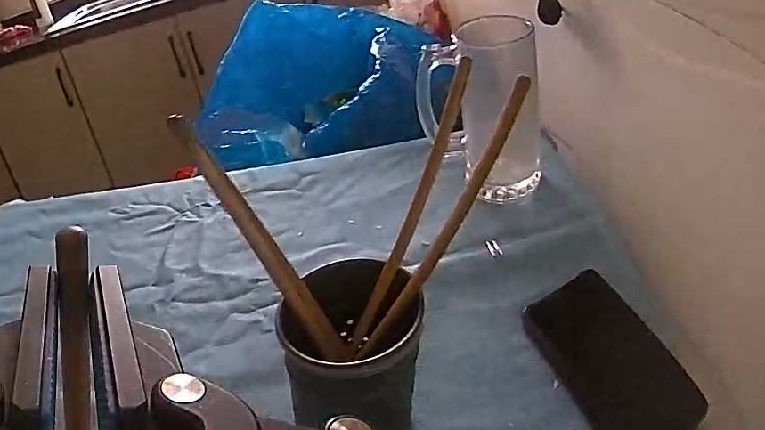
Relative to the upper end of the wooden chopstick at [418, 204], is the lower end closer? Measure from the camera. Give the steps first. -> Ends: lower [352, 345]; upper [466, 56]
Axis, upper to lower (right, down, forward): [-0.38, 0.90, 0.20]
Result: no
